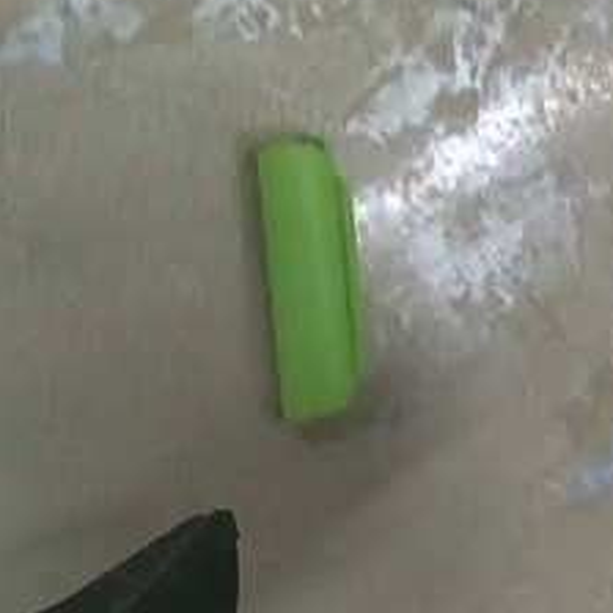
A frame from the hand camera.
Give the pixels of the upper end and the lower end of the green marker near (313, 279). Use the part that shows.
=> (299, 136) and (328, 419)
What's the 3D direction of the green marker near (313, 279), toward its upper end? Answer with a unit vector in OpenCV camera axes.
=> (-0.10, -0.98, -0.18)
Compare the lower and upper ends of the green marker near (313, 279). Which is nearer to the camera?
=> upper
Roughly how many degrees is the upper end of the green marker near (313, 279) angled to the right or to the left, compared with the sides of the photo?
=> 6 degrees left
